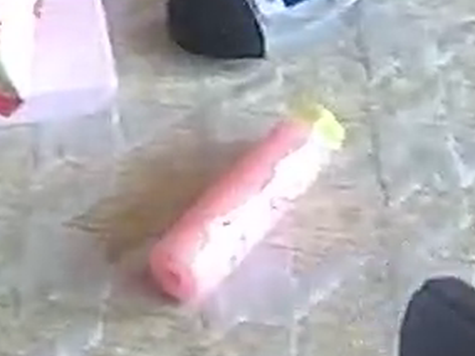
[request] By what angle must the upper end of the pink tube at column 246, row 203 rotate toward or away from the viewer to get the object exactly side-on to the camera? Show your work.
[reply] Ends: upper column 330, row 112; lower column 160, row 293
Axis, lower to upper (right, down, forward): x=0.62, y=-0.65, z=0.44
Result: turn it 26° toward the viewer
